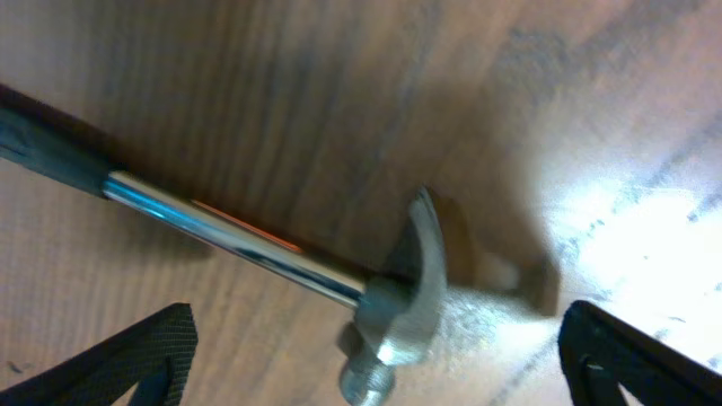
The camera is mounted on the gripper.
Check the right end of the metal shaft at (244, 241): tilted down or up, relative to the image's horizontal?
down
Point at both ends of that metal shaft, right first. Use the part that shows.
(362, 294) and (106, 180)
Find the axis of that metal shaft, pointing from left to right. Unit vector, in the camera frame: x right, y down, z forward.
(0.92, 0.40, -0.03)
